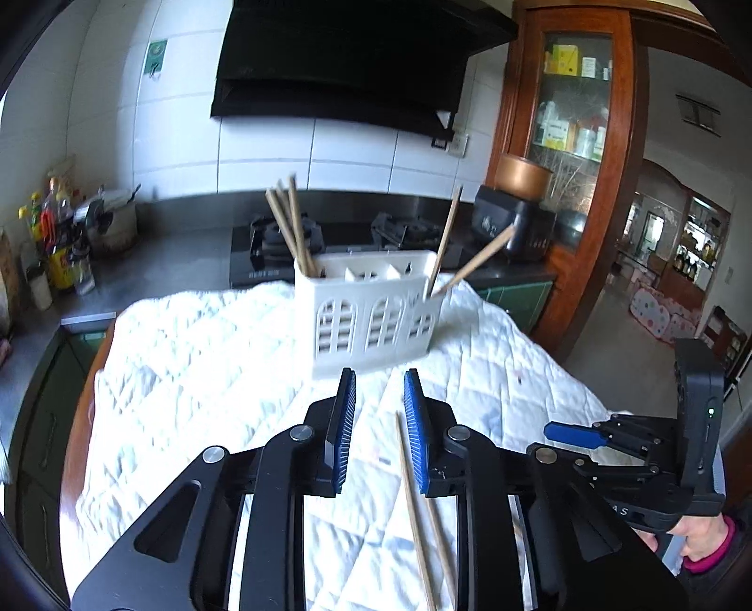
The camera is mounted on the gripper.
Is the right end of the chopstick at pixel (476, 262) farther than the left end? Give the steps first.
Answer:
Ends: right (515, 228); left (436, 295)
Axis, left to right (right, down, forward): x=0.57, y=-0.55, z=-0.61
Result: No
